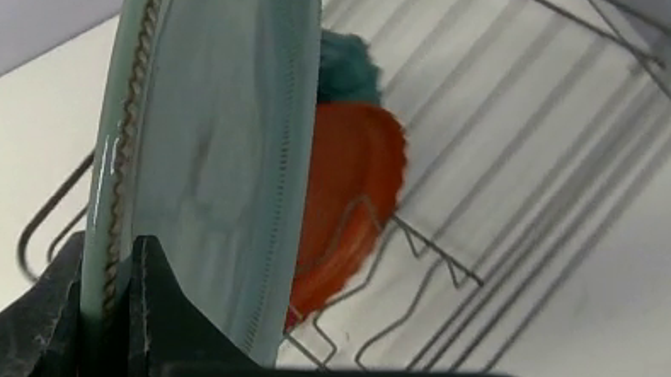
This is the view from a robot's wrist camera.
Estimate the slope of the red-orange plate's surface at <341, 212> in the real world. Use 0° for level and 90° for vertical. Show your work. Normal (right, down, forward): (0.60, 0.47, -0.65)
Up: (-0.01, -0.27, -0.96)
Result: 60 deg.
